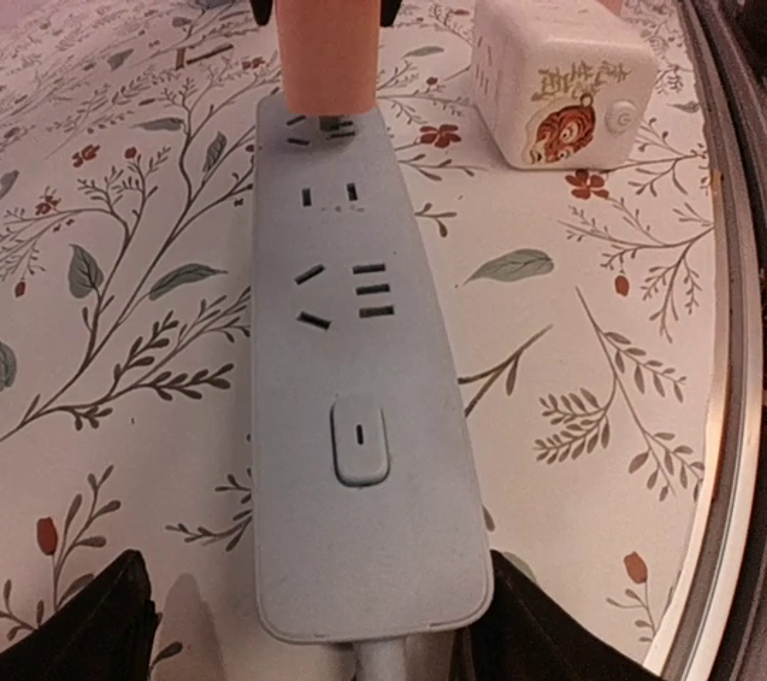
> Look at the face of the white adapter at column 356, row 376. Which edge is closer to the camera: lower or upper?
lower
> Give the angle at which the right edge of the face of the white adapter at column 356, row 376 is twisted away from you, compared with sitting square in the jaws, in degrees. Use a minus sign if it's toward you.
-5
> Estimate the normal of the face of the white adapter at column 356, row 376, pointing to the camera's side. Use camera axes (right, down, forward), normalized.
(0.03, -0.54, -0.84)
